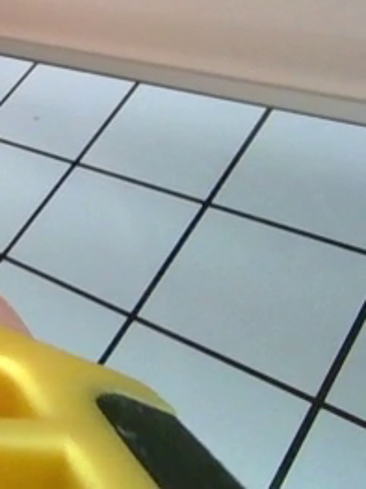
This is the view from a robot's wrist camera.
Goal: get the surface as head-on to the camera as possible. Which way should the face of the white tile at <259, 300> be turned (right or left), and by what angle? Turn it 5° right.
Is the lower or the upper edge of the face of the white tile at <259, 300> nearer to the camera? Lower.
